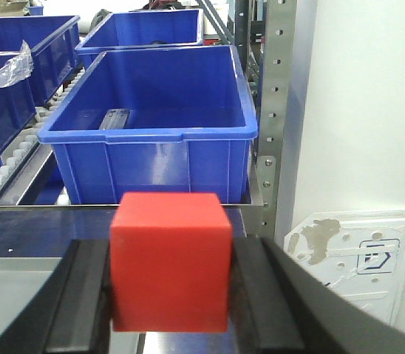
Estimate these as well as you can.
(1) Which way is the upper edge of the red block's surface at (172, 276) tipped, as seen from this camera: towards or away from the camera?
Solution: Towards
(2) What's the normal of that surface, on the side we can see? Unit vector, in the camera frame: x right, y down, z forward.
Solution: [0.17, 0.42, -0.89]
